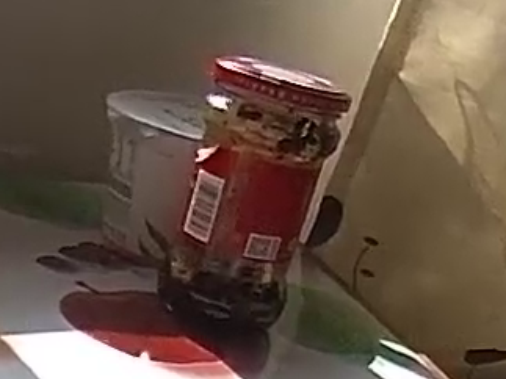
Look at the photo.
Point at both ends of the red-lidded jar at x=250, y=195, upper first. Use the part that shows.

x=281, y=65 and x=219, y=326

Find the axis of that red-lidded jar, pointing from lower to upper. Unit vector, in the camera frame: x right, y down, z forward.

x=0.22, y=-0.94, z=-0.25

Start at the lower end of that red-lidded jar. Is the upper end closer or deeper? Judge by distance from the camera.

Closer

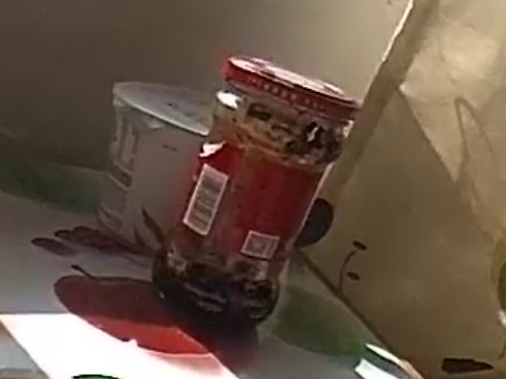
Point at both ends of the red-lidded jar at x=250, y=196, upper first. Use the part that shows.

x=302, y=73 and x=200, y=321

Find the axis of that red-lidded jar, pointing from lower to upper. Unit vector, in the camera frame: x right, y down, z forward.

x=0.36, y=-0.90, z=-0.25

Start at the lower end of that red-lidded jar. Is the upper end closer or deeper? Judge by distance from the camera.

Closer

